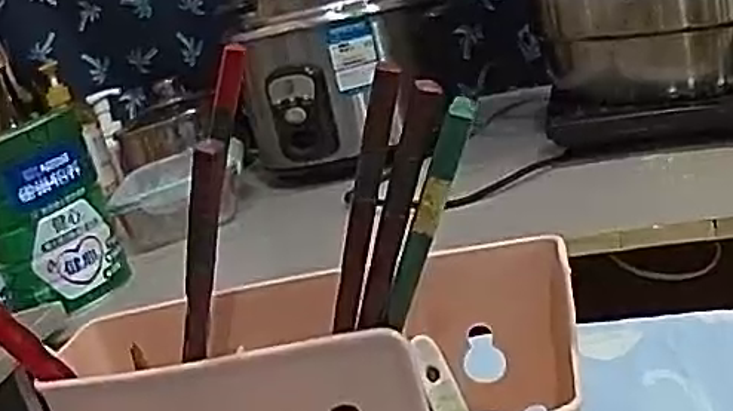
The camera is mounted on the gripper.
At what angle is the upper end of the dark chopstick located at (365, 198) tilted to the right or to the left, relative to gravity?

To the right by 22°

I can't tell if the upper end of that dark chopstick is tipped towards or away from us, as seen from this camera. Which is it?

Towards us

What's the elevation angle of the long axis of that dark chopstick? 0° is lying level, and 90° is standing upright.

66°

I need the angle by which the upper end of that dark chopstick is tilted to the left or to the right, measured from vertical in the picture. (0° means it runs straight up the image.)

To the right by 10°

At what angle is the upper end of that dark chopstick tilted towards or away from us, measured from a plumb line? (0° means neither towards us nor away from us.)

Towards us by 12°

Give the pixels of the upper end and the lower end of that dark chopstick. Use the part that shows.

(391, 64) and (343, 333)

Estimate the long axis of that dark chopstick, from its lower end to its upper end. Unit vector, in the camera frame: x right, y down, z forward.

(0.14, -0.89, -0.44)

